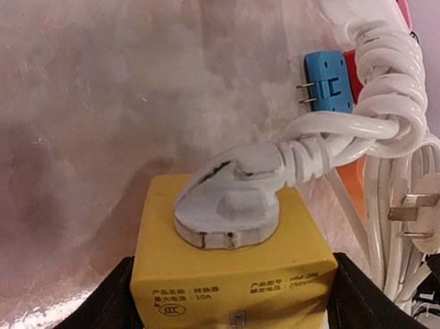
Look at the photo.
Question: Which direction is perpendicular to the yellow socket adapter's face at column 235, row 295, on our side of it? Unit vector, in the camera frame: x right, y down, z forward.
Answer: (0.09, 0.37, -0.92)

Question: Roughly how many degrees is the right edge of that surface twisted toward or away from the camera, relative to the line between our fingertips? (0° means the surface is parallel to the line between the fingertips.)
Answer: Away from the camera by 7°

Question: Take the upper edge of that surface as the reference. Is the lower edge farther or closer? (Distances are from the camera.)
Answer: Farther

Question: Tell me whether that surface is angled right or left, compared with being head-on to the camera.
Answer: Right

